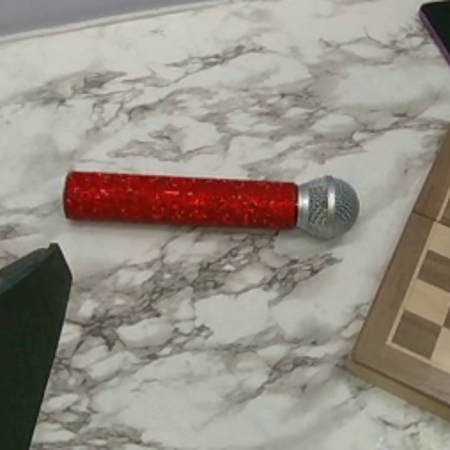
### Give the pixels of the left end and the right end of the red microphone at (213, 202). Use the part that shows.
(62, 195) and (358, 210)

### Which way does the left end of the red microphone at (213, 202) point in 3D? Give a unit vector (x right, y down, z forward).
(-1.00, -0.05, 0.04)

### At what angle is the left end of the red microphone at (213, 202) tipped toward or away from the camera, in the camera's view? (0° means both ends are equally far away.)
4° away

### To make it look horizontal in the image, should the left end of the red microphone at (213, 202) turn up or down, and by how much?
Turn it 3° down

